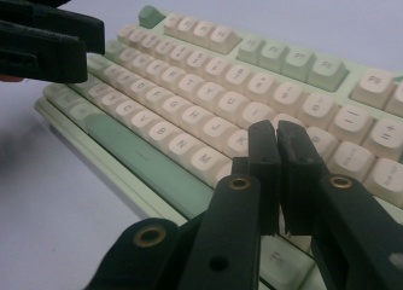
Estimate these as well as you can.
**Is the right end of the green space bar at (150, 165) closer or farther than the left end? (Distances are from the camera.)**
closer

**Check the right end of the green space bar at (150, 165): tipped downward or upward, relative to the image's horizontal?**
down

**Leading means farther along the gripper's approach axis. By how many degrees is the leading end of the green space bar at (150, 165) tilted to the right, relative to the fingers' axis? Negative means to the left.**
-53

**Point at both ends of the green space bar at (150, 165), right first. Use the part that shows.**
(205, 208) and (89, 116)

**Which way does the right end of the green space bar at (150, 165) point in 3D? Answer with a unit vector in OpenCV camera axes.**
(0.67, 0.43, -0.61)

